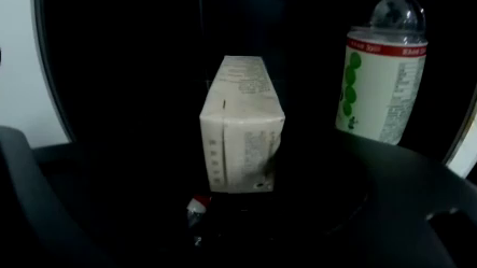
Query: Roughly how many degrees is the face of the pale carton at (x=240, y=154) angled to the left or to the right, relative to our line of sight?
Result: 0 deg
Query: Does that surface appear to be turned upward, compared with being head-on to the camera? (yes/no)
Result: no
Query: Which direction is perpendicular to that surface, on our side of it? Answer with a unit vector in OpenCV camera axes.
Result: [-0.01, 0.62, -0.78]
